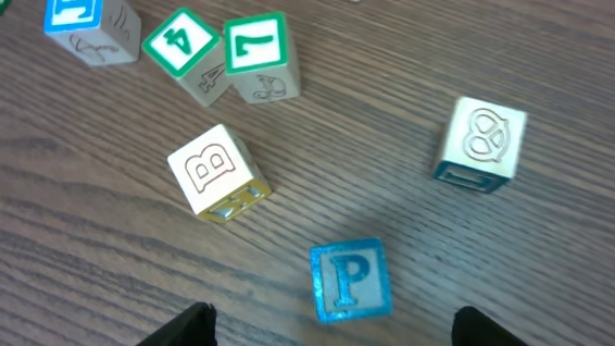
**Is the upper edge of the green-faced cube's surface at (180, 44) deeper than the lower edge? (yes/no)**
yes

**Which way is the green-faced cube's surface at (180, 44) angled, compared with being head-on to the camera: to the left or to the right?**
to the left

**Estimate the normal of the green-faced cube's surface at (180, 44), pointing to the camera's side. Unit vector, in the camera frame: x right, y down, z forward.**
(-0.19, -0.27, -0.94)

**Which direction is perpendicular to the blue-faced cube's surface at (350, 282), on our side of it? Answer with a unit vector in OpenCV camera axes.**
(-0.18, -0.25, -0.95)

